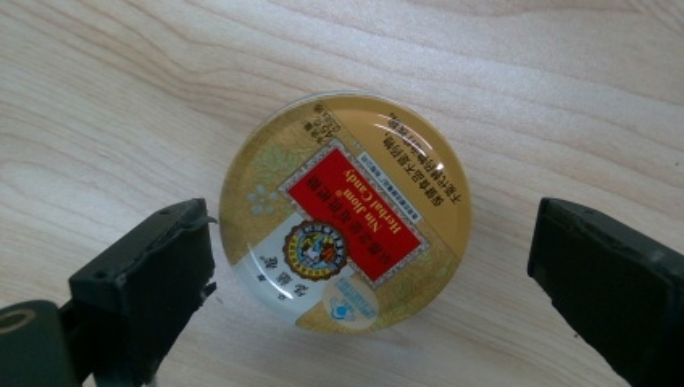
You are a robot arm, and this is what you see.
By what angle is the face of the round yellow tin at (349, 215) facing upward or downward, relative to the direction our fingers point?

4 deg upward.

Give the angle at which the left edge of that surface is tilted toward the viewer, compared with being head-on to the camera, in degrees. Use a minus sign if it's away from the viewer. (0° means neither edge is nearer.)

3

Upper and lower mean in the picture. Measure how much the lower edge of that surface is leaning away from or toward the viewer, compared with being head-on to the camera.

18 deg away from the viewer.

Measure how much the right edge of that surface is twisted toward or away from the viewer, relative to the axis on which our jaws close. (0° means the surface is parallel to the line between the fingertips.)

1 deg away from the viewer.

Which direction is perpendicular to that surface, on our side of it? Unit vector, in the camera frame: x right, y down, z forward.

(0.03, 0.25, -0.97)

